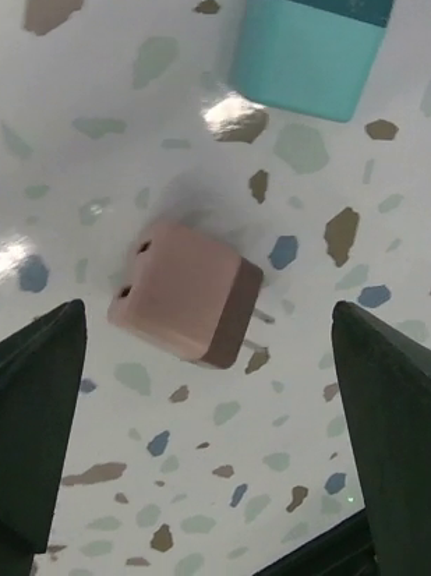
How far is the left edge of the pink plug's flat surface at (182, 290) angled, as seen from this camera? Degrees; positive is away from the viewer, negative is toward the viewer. -1
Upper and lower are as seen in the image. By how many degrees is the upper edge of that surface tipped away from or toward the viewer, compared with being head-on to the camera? toward the viewer by 5°
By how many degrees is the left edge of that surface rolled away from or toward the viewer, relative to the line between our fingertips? toward the viewer by 5°
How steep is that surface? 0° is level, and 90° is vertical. 25°
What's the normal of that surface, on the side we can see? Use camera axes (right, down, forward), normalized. (0.08, 0.07, -0.99)
